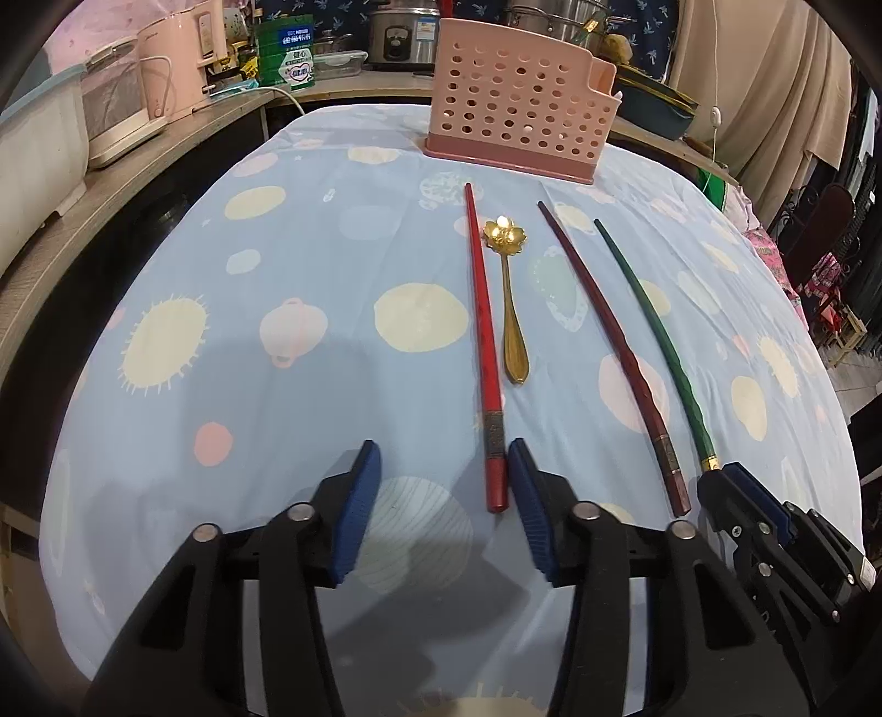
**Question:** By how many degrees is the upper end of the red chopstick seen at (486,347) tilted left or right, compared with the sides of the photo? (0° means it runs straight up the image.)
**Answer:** left by 5°

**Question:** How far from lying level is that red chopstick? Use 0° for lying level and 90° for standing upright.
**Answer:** 0°

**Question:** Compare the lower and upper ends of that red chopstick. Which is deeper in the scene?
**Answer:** upper

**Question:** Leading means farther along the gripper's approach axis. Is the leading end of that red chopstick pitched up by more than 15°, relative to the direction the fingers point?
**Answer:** yes

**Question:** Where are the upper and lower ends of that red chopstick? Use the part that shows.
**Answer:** (467,183) and (498,512)

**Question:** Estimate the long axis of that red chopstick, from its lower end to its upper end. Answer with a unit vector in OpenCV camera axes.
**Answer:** (0.00, -0.82, 0.57)

